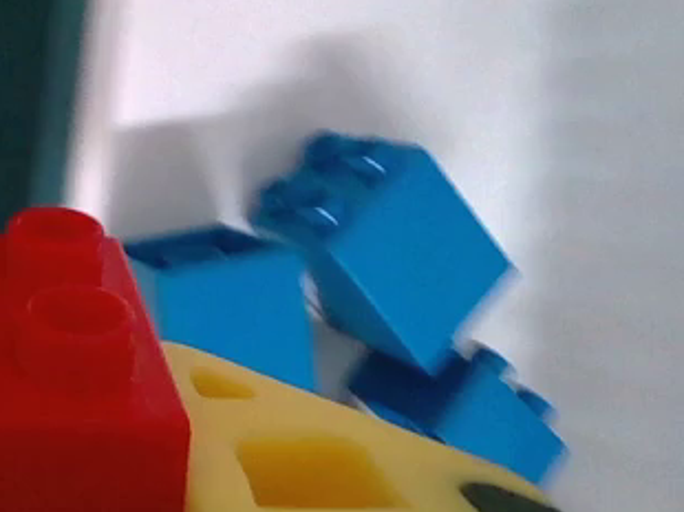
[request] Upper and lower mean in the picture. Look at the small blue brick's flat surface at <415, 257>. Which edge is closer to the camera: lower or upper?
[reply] upper
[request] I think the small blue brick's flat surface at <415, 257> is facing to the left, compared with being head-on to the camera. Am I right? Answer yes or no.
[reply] no
